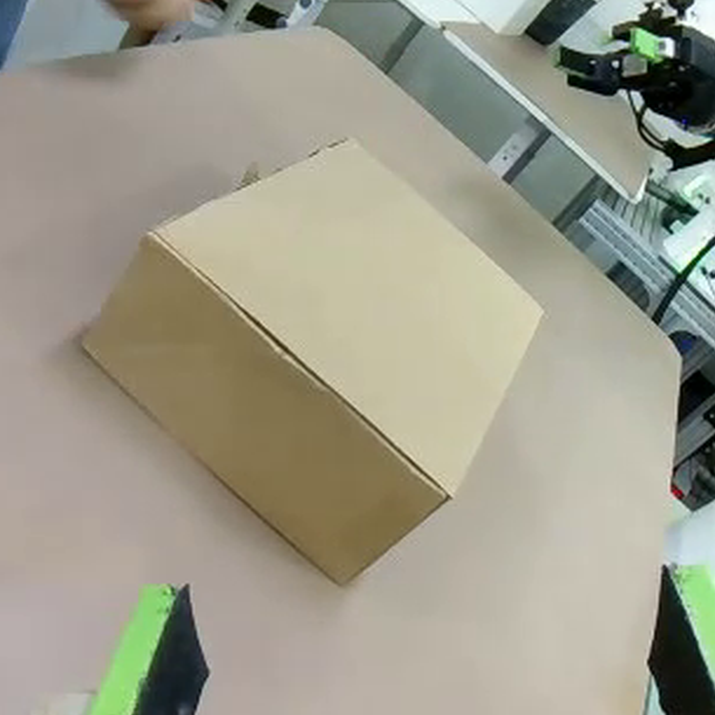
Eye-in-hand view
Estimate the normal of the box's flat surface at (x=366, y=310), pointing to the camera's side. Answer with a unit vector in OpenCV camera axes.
x=0.57, y=-0.63, z=-0.53
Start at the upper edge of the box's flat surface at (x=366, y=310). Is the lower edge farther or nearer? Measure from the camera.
nearer
